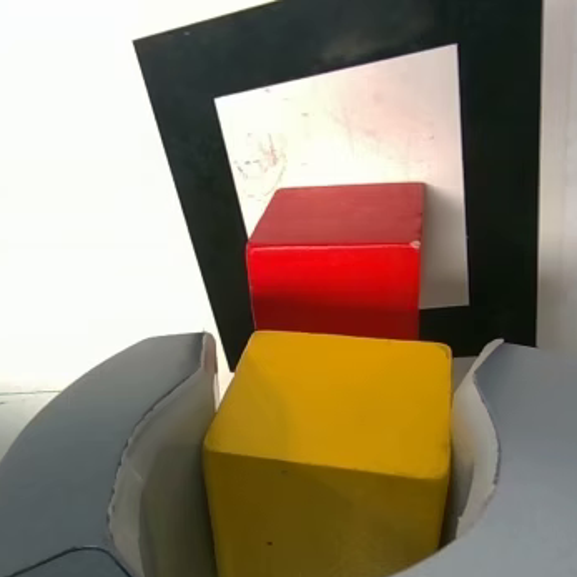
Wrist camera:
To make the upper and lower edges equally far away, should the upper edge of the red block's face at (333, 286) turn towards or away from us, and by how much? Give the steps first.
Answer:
Normal (right, down, forward): (-0.20, 0.46, -0.86)
Result: Turn it 28° away from us
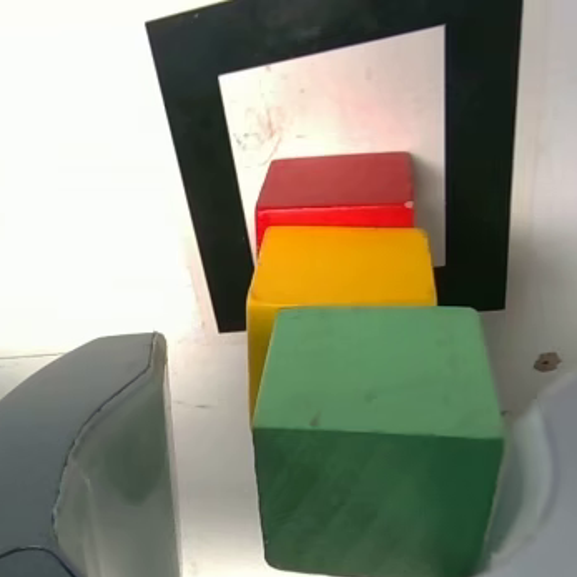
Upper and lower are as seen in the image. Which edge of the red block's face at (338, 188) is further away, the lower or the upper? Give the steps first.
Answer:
Normal (right, down, forward): (-0.05, -0.88, -0.48)
Result: The upper edge
